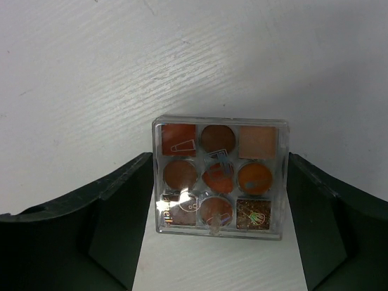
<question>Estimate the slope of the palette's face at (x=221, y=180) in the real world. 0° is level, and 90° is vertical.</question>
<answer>3 deg</answer>
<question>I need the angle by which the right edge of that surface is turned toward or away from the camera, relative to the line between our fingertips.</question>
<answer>1 deg toward</answer>
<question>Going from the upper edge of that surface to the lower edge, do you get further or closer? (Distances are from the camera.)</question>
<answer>further</answer>
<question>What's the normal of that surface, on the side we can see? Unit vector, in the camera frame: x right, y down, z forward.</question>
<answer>x=-0.13, y=0.26, z=-0.96</answer>
